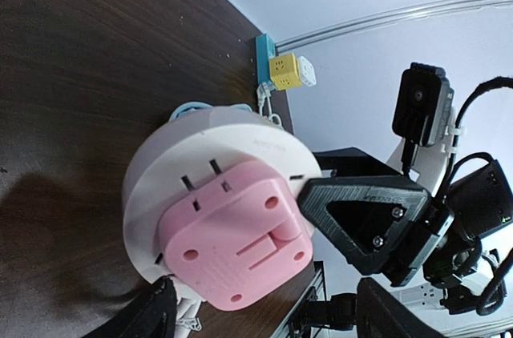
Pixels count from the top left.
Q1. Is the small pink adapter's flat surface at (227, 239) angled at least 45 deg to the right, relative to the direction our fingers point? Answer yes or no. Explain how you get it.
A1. Normal (right, down, forward): [0.35, 0.40, -0.85]
Fingers: [0.03, -0.46, 0.89]
Result: No

